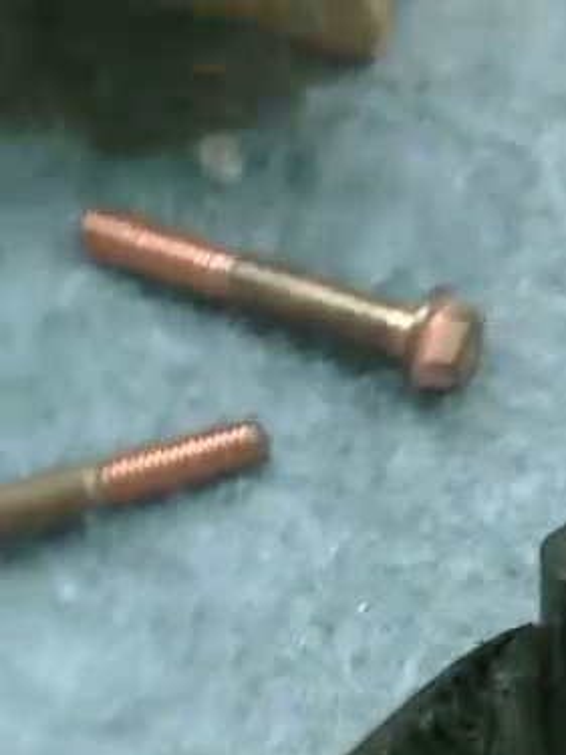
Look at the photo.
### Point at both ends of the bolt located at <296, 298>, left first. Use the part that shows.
<80, 231> and <480, 355>

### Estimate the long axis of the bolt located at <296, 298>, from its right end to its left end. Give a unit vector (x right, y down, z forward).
(-0.87, -0.27, 0.41)

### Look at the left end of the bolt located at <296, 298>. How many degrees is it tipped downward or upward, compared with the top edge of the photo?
17° up.

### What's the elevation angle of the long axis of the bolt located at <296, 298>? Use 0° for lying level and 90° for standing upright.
7°.

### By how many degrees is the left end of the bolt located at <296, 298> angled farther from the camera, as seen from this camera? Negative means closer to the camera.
26

